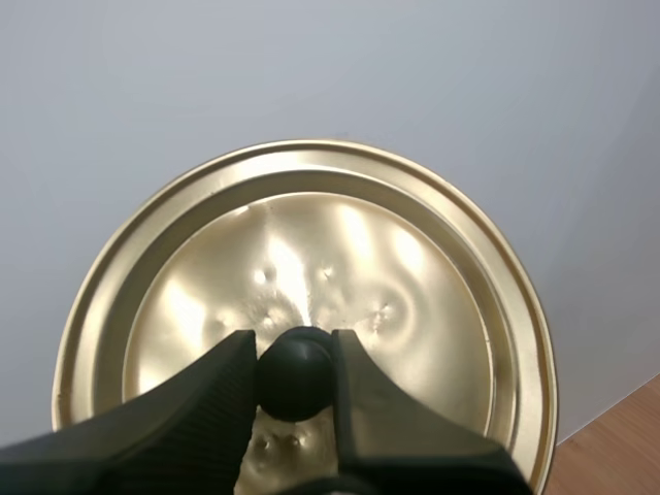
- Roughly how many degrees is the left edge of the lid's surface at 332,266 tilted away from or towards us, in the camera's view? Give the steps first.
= Normal (right, down, forward): (-0.07, -0.15, -0.99)
Result: away by 3°
